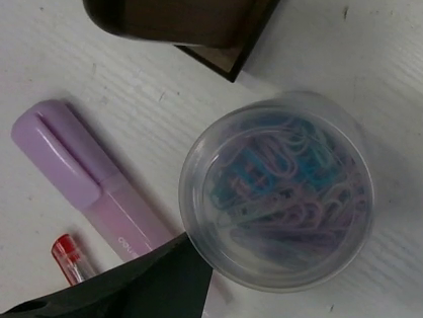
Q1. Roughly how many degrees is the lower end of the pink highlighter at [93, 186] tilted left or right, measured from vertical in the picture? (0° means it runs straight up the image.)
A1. 40° right

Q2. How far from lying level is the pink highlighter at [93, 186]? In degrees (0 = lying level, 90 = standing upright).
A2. 2°

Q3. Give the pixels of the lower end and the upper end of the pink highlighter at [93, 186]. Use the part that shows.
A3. [150, 255] and [28, 108]

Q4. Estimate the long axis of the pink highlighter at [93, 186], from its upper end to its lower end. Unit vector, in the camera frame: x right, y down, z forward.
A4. x=0.58, y=0.81, z=0.04

